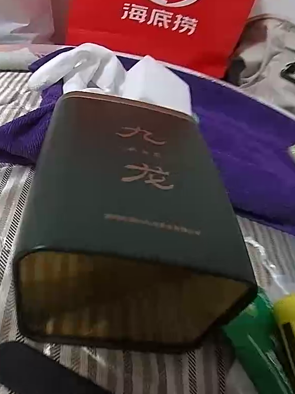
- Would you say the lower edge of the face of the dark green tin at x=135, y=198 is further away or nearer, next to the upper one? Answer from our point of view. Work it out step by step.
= Normal (right, down, forward): (0.28, -0.75, -0.61)
Result: nearer
